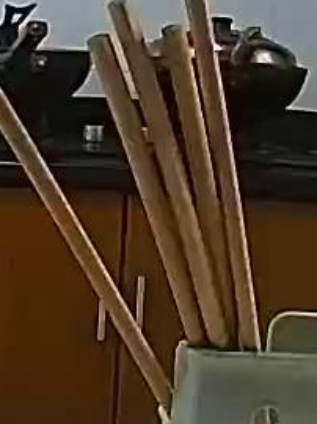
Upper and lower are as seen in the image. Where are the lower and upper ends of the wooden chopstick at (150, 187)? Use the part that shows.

(198, 341) and (97, 34)

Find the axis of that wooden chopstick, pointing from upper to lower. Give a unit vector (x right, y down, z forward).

(0.27, 0.86, 0.43)

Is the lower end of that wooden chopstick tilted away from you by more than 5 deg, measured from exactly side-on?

yes

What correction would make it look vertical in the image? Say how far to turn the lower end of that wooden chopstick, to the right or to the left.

turn it left by 18 deg

